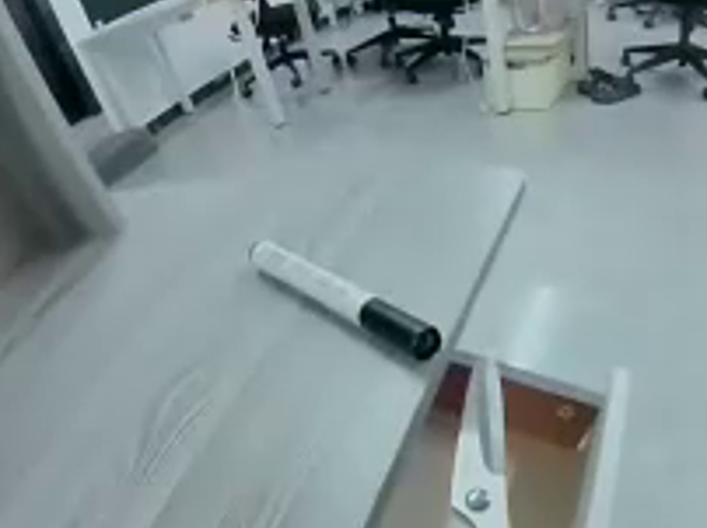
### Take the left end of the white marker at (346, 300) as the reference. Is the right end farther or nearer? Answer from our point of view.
Nearer

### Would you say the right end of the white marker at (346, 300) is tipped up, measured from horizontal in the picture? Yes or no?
No

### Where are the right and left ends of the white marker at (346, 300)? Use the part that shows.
(437, 351) and (250, 248)

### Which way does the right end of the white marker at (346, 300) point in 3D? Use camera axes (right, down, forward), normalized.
(0.60, 0.28, -0.75)

